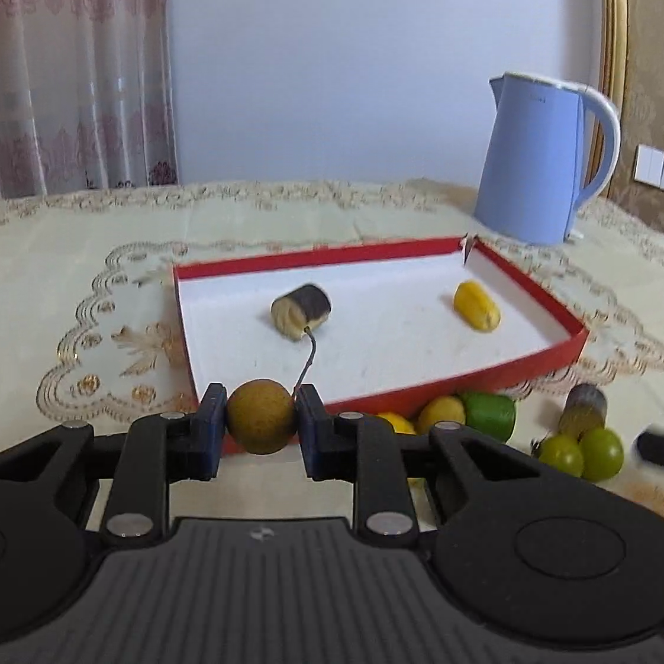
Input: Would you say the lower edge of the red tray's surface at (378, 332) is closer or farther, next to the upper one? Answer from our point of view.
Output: Closer
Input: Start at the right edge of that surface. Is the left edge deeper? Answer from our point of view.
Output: No
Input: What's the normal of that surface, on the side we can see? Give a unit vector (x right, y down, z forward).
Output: x=0.10, y=-0.80, z=-0.59
